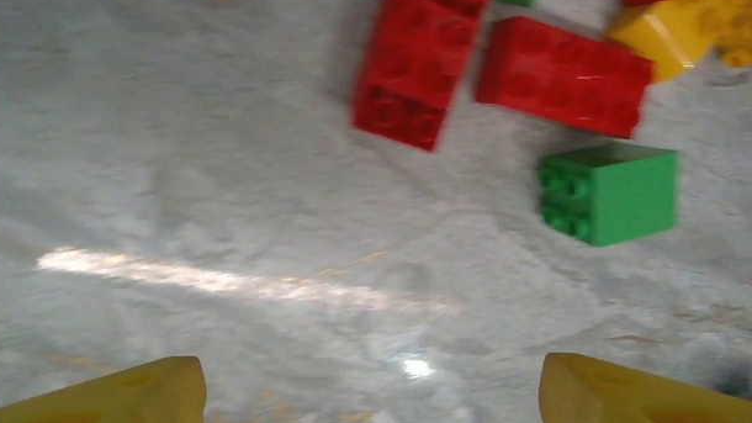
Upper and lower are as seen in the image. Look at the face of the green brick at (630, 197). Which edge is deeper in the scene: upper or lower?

Lower.

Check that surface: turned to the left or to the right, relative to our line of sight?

Right.

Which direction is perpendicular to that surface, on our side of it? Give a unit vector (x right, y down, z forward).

[0.28, 0.22, -0.94]

